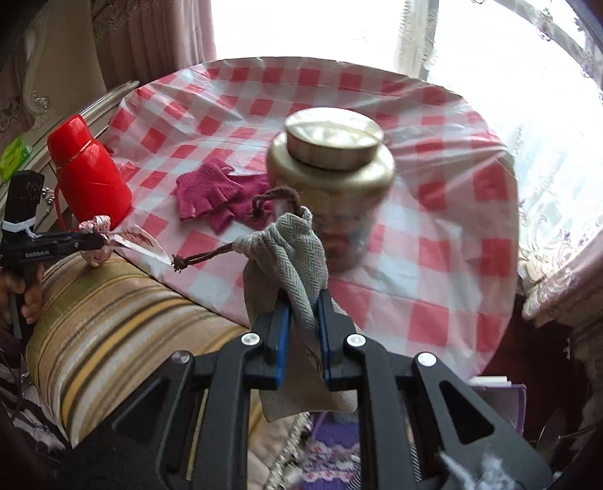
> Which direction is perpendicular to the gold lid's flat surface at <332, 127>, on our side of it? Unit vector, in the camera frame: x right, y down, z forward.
x=-0.02, y=-0.55, z=-0.83
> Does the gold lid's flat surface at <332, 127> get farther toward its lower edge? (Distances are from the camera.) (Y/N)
N
